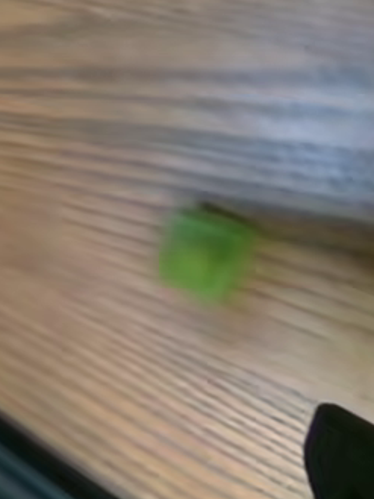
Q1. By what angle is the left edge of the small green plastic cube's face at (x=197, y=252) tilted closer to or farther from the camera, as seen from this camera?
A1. farther by 11 deg

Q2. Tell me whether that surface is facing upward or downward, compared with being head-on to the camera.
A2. up

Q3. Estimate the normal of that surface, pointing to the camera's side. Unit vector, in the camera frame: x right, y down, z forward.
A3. x=-0.20, y=-0.18, z=-0.96

